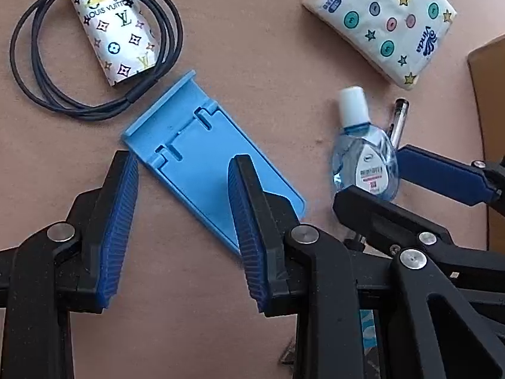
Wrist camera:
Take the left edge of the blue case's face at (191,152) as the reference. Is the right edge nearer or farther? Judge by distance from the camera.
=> farther
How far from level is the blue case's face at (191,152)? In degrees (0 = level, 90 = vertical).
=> 1°
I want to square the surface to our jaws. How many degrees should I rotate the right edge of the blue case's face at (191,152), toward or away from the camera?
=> turn it toward the camera by 17°
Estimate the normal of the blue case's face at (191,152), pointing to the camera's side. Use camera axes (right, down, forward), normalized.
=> x=0.48, y=0.01, z=-0.88
